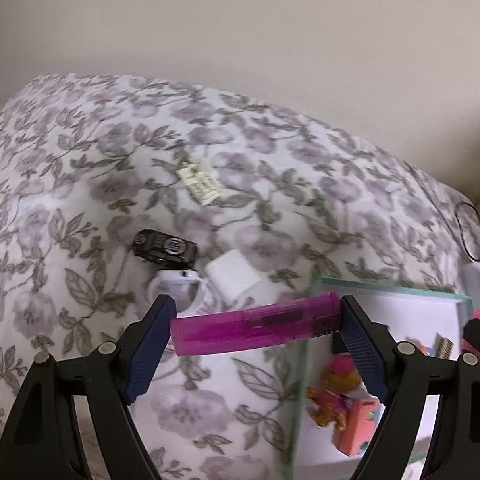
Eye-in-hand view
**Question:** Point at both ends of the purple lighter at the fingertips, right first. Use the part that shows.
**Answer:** (342, 309) and (171, 340)

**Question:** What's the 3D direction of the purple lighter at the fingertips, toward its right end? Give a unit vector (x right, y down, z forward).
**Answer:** x=0.98, y=-0.18, z=-0.02

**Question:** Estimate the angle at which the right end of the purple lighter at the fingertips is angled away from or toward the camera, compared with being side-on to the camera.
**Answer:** 1° toward

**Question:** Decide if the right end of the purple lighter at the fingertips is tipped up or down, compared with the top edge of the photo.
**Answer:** Up

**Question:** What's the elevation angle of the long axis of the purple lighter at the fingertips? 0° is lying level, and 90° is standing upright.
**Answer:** 13°

